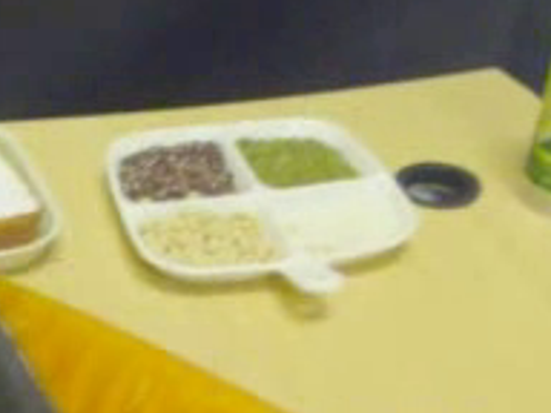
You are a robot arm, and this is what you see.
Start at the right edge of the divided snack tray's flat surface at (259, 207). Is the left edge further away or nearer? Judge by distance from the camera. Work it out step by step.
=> Normal (right, down, forward): x=0.14, y=-0.82, z=-0.56
Result: Nearer.
